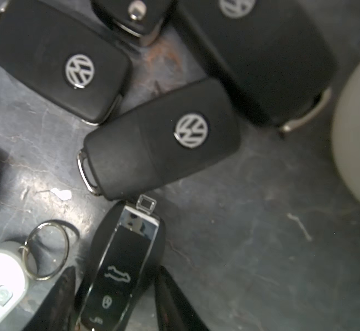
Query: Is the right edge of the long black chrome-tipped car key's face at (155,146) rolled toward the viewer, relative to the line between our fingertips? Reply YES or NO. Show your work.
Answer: Normal (right, down, forward): x=0.19, y=0.11, z=-0.98
Line between the fingertips: x=0.95, y=0.01, z=0.32
Result: YES
